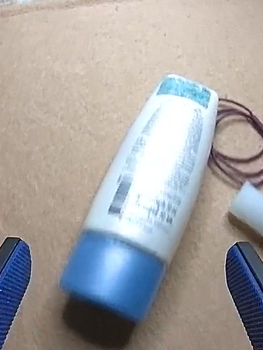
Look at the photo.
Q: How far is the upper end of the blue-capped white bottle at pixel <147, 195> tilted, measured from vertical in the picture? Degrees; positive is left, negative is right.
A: -24
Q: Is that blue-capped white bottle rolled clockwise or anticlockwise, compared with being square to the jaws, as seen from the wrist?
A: clockwise
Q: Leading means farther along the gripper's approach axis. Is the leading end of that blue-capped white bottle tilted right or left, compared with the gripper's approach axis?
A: right
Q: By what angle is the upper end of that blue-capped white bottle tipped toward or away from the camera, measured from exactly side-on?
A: away by 30°
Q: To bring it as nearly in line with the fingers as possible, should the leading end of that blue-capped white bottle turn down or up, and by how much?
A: turn it down by 41°
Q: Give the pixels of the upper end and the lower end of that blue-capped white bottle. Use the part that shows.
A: <196, 82> and <96, 306>
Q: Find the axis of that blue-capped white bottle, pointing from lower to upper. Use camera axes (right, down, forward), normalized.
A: [0.38, -0.79, 0.47]
